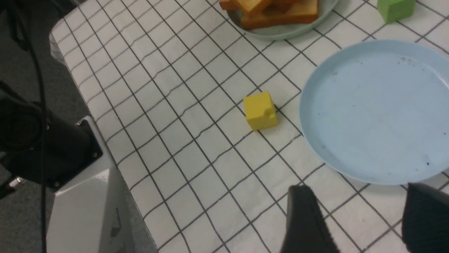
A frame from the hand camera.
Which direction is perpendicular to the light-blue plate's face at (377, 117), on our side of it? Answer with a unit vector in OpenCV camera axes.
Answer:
x=-0.33, y=-0.42, z=-0.85
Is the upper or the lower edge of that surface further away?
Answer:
Upper
